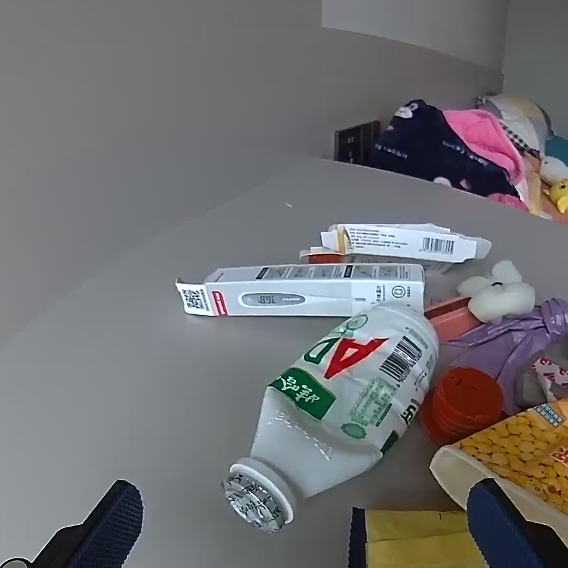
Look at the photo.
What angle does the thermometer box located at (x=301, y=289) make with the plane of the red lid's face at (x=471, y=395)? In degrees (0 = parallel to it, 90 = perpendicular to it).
12 degrees
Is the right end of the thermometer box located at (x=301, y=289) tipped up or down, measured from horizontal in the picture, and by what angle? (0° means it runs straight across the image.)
4 degrees up
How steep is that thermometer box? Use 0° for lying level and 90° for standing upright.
11 degrees
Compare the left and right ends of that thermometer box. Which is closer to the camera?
Right
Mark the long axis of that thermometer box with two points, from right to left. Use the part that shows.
(x=426, y=284) and (x=177, y=301)
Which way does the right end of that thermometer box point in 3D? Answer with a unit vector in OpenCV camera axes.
(0.96, -0.07, -0.28)
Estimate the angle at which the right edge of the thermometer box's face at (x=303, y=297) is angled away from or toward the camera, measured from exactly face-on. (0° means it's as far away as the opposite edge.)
13 degrees toward
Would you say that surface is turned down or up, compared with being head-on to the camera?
Down
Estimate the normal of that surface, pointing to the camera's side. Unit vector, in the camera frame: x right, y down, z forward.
(-0.25, 0.40, -0.88)
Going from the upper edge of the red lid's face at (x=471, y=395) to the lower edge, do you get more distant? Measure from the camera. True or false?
False
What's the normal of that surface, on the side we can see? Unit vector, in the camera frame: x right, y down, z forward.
(-0.03, -0.79, -0.61)
